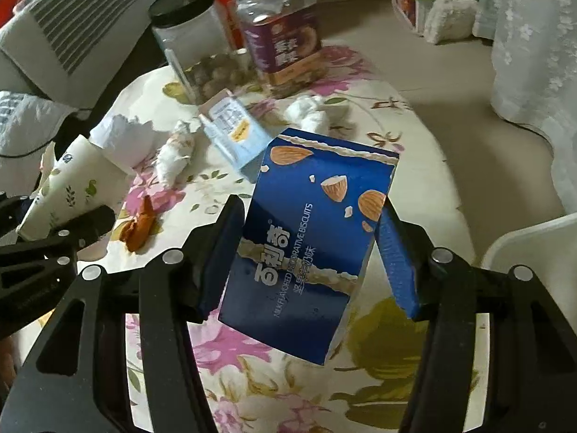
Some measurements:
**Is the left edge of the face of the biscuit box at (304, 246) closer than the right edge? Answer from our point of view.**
nope

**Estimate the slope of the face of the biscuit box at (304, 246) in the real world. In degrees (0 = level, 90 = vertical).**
26°

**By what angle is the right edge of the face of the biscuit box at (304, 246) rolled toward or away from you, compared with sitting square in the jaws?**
toward by 16°

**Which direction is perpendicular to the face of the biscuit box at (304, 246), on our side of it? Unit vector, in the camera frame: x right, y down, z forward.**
(-0.34, 0.01, -0.94)

